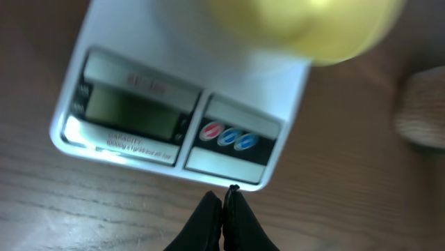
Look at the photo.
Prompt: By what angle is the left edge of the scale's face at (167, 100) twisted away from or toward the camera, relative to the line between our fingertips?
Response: toward by 23°

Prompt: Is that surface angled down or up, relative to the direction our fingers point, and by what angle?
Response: up by 14°

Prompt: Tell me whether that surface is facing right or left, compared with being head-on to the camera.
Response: right

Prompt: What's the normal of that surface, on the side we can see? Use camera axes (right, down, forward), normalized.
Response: x=0.38, y=0.20, z=-0.90

